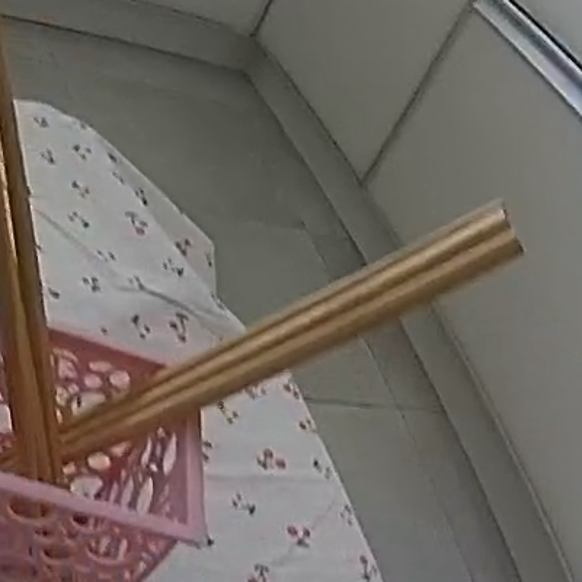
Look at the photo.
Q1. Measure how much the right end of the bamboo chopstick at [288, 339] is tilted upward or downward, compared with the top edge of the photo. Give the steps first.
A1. Ends: right [510, 223]; left [59, 449]
Result: Upward by 27°

